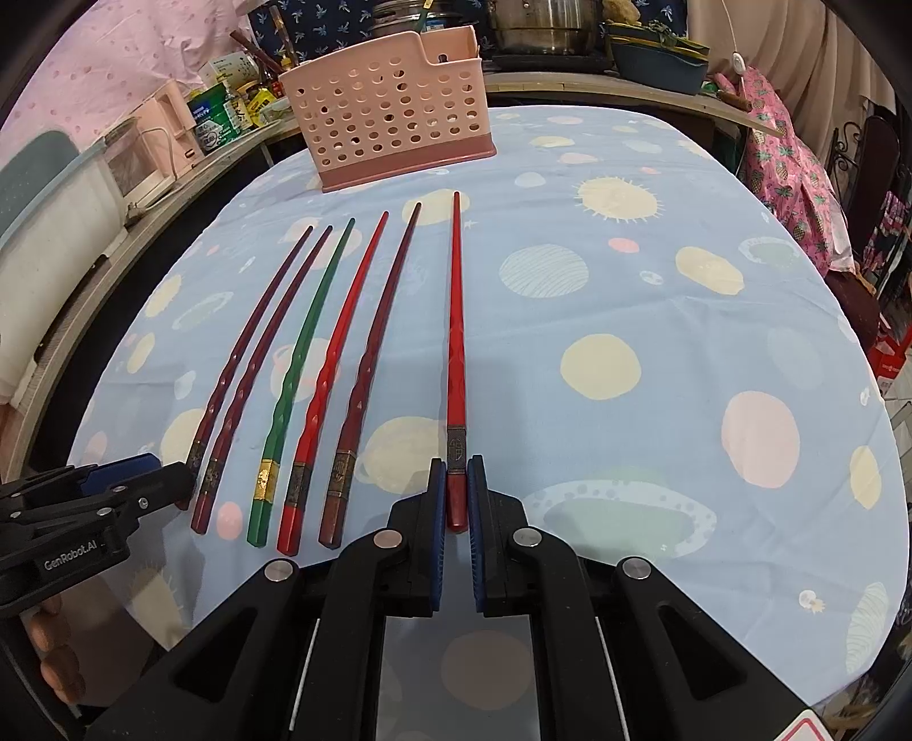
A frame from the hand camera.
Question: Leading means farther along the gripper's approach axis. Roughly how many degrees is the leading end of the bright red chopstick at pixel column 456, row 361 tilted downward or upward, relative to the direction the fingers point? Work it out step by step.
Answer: Ends: upper column 456, row 191; lower column 456, row 532
Axis, lower to upper (right, down, forward): (0.00, -0.81, 0.59)
Fingers: (0.00, -0.22, 0.98)
Result: up by 41°

